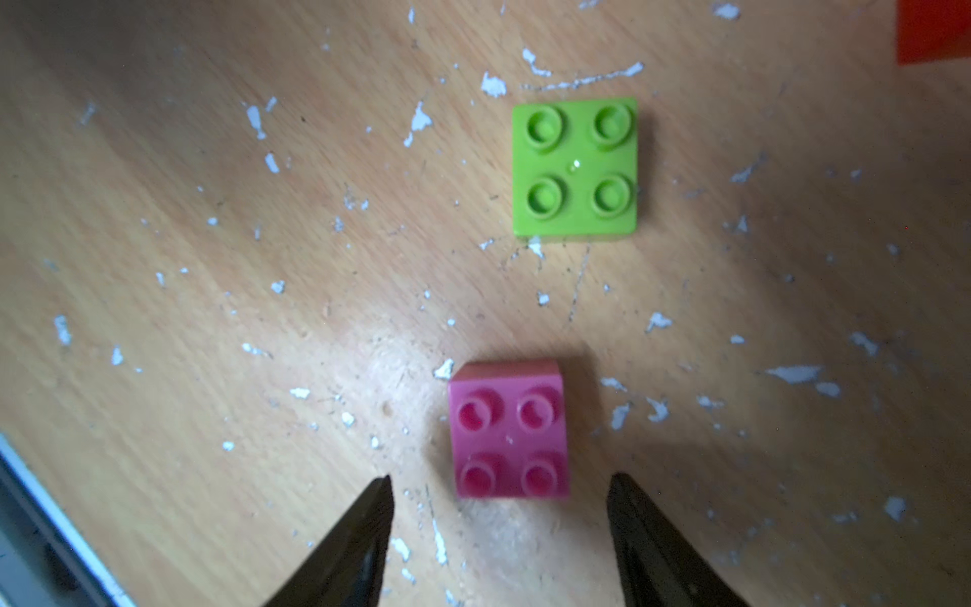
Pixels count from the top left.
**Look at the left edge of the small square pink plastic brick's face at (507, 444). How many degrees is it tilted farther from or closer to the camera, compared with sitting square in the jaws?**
5 degrees farther from the camera

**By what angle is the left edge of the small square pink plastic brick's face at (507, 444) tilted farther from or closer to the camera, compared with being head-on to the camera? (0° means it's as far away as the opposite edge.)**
3 degrees farther from the camera

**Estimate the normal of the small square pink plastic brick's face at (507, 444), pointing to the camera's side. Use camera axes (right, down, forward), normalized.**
(-0.11, 0.05, -0.99)

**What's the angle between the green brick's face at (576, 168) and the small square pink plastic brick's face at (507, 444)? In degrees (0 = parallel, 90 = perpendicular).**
4 degrees

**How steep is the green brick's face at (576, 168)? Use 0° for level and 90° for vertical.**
4 degrees

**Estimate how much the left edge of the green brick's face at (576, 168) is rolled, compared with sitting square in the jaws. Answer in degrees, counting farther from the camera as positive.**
6

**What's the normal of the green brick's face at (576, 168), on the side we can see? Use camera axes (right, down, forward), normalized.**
(-0.11, 0.12, -0.99)

